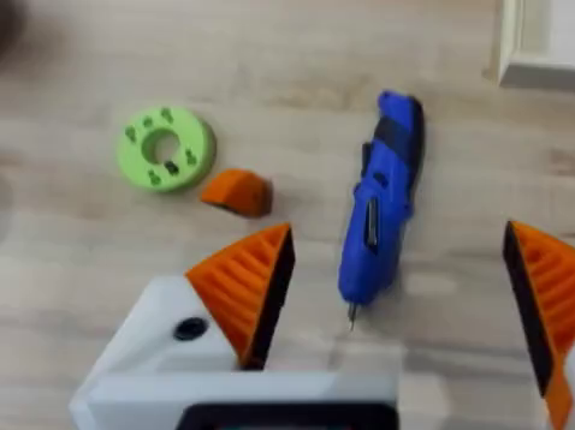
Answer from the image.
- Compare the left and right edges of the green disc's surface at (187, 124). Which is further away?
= The left edge
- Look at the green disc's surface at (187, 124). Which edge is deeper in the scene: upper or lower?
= The upper edge
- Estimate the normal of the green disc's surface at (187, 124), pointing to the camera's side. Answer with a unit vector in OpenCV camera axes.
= (-0.24, -0.16, -0.96)
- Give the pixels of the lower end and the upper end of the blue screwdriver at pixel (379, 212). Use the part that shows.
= (352, 330) and (406, 95)
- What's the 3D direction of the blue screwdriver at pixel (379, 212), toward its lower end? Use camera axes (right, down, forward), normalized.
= (-0.25, 0.96, -0.14)
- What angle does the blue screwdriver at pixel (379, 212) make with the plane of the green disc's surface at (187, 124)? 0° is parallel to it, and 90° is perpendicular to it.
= 2°
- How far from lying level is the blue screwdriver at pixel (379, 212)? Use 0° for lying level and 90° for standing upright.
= 3°
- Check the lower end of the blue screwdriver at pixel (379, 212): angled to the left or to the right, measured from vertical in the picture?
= To the left
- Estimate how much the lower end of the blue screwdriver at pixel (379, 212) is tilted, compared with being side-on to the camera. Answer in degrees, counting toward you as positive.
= 12
